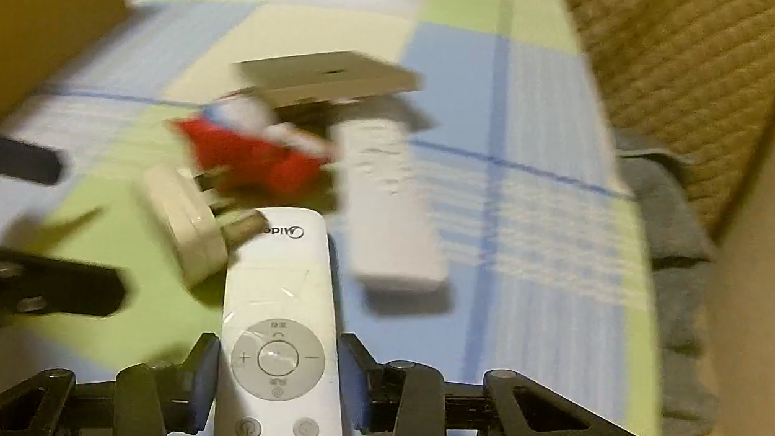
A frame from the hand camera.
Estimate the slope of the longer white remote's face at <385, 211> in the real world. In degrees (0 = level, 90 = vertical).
2°

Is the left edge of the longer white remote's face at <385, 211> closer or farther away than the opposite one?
closer

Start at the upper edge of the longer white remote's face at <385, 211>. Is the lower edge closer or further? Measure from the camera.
closer

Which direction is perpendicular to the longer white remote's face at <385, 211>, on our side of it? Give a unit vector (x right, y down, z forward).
(0.12, -0.68, -0.73)

